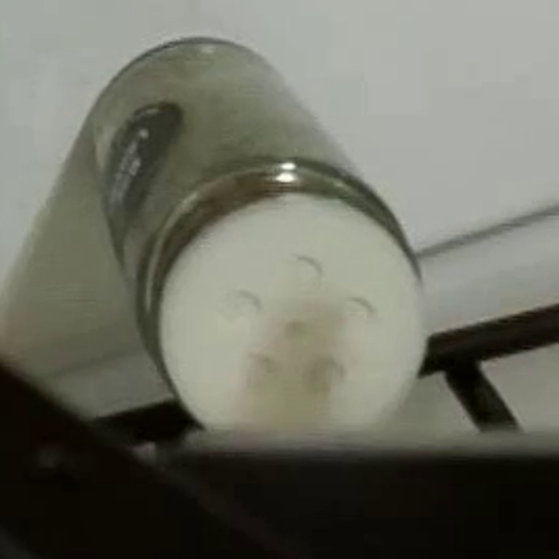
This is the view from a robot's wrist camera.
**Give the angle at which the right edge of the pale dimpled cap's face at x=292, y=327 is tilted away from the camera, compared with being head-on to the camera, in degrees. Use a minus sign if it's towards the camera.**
12

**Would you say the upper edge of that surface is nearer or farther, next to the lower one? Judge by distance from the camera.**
Nearer.

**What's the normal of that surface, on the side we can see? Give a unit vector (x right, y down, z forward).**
(0.18, 0.36, -0.91)

